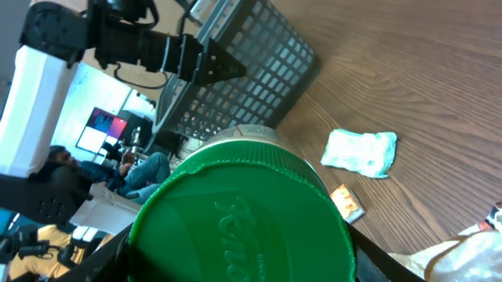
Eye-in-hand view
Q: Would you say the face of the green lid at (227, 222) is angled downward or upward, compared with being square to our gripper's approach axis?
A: up
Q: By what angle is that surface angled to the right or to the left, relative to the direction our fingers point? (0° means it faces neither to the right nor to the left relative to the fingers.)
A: 3 degrees right
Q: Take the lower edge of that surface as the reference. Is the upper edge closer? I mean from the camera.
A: yes
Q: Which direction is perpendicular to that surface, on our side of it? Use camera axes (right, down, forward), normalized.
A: [0.06, 0.15, -0.99]
